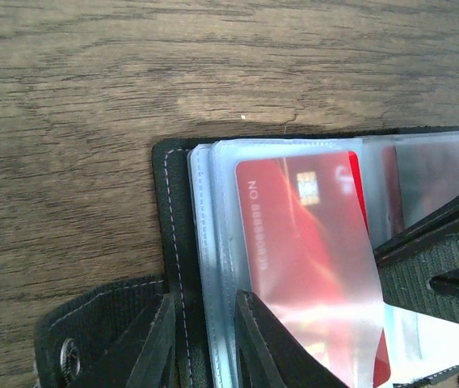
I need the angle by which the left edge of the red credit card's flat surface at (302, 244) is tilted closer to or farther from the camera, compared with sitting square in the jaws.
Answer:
closer to the camera by 21°
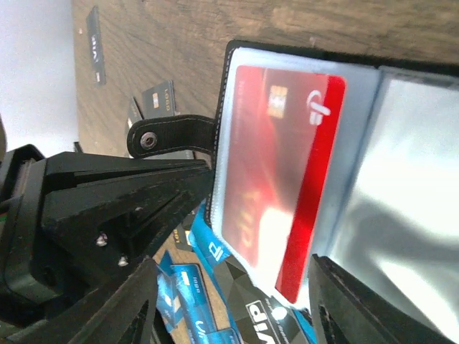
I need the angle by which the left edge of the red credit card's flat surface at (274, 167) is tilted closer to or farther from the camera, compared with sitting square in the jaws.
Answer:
farther from the camera by 55°
